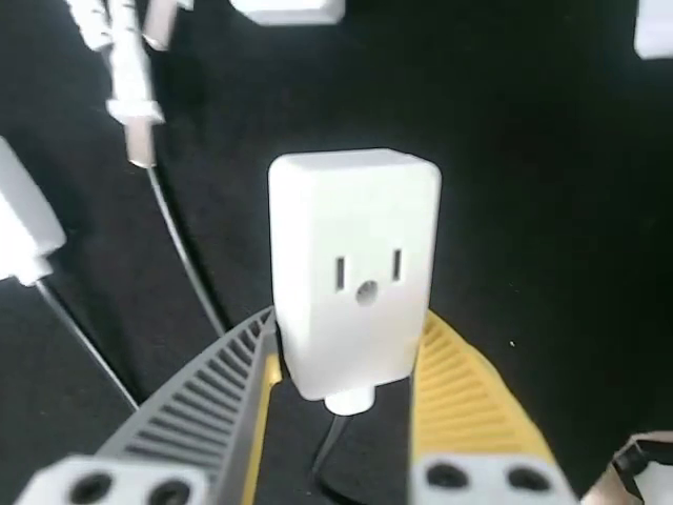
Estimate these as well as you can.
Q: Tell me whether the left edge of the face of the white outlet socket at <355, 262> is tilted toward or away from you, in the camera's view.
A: Toward.
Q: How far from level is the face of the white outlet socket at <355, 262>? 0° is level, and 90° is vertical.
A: 25 degrees.
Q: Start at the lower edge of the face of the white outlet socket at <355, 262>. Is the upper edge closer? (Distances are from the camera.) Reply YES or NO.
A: YES
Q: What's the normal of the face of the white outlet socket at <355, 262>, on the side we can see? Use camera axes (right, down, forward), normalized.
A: (0.28, 0.34, -0.90)
